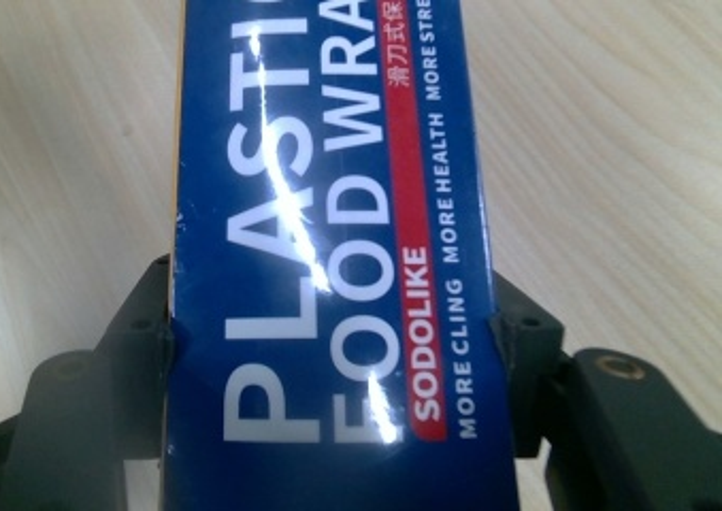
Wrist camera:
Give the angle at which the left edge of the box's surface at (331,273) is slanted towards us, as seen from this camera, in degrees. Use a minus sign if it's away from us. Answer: 5
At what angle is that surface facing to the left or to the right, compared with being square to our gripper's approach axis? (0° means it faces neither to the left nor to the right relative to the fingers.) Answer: 3° to the left
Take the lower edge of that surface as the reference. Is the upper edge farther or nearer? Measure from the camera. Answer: farther
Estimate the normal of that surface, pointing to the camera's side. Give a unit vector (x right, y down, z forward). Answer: [0.15, -0.20, -0.97]
